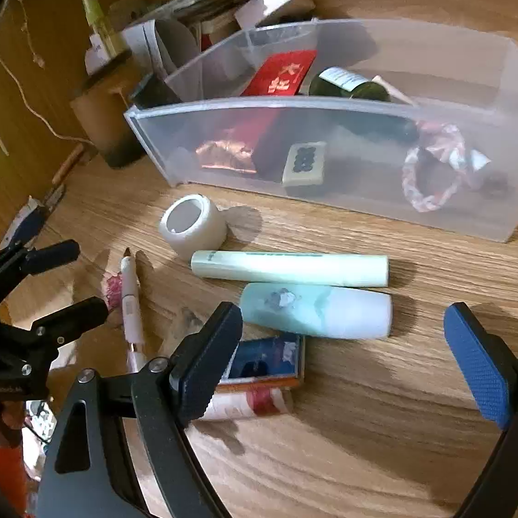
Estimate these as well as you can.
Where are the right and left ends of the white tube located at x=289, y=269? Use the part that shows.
x=388, y=271 and x=191, y=263
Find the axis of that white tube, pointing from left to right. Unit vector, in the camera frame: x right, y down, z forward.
[0.91, 0.03, -0.42]
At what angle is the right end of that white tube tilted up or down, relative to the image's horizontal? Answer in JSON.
{"direction": "down", "degrees": 2}
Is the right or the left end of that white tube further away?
left
